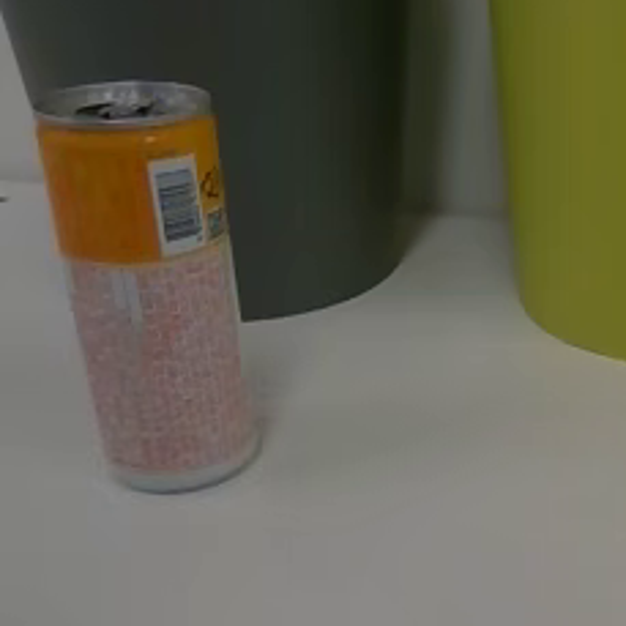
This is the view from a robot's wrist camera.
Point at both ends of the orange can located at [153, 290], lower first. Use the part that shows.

[186, 488] and [118, 83]

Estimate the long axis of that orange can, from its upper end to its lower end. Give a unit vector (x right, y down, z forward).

[0.08, 0.91, 0.41]

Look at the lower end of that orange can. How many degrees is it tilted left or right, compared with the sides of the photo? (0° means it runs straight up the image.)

10 deg right

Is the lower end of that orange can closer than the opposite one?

No

